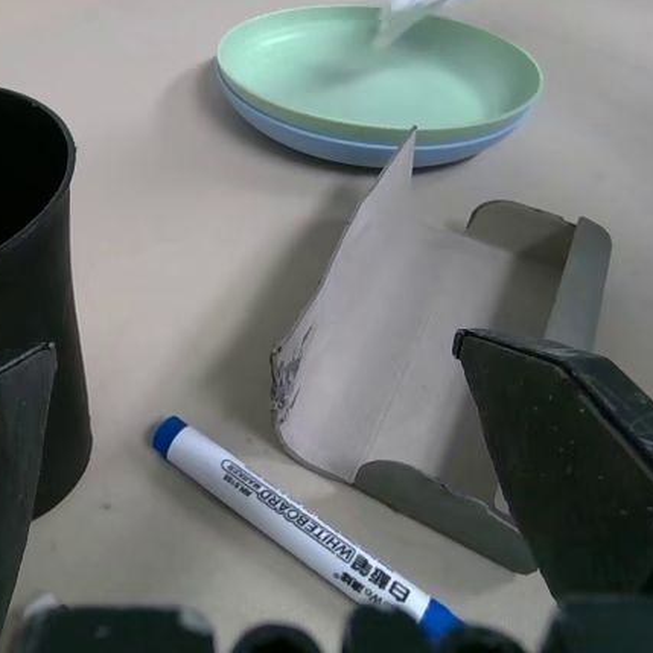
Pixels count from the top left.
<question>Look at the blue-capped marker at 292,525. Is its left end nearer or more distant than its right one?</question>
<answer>more distant</answer>
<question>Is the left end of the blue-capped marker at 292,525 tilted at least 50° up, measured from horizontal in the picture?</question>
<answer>nope</answer>
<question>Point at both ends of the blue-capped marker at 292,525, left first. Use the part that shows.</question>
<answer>155,429 and 454,638</answer>
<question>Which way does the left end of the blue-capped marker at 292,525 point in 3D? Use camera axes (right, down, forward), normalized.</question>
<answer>(-0.86, -0.45, 0.24)</answer>
